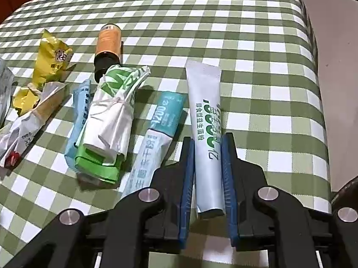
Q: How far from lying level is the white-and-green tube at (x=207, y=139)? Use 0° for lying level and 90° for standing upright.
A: 1 degree
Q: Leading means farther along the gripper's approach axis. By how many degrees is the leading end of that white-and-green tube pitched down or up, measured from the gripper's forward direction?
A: 29 degrees up
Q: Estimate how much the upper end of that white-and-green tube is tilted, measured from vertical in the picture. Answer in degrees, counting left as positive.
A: 3
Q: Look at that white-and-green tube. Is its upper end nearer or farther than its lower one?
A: Farther
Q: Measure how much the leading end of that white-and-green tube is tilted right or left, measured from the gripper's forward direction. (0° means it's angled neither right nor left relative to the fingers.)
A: 3 degrees left
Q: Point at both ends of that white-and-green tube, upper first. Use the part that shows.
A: (x=202, y=60) and (x=211, y=217)
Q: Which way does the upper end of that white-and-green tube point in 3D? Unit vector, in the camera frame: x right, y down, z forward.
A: x=0.02, y=-0.83, z=0.56
